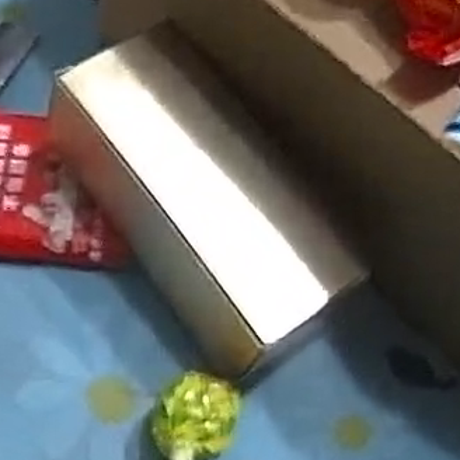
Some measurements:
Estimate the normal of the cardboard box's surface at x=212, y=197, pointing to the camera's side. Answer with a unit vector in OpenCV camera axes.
x=0.22, y=-0.40, z=-0.89
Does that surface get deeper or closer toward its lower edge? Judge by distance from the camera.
Closer.
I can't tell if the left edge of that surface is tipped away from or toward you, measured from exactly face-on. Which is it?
Toward.
